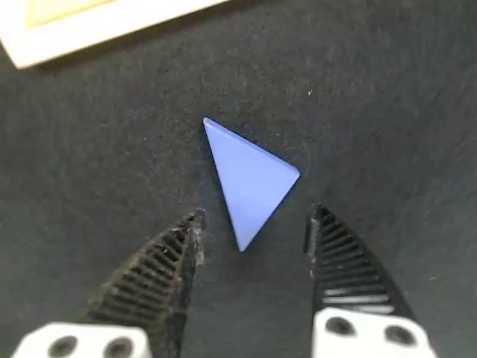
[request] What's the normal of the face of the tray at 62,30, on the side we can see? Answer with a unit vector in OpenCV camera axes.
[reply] x=0.12, y=0.40, z=-0.91
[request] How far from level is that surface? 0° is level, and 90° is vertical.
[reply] 3 deg.
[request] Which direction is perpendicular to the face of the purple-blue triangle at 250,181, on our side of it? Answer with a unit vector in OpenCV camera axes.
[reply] x=0.11, y=0.44, z=-0.89
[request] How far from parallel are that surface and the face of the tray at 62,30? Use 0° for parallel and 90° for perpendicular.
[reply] 2 deg.
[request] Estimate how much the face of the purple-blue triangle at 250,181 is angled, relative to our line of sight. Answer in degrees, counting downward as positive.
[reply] 27
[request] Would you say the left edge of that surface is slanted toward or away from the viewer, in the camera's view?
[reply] Toward.
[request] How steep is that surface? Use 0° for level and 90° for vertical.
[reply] 1 deg.
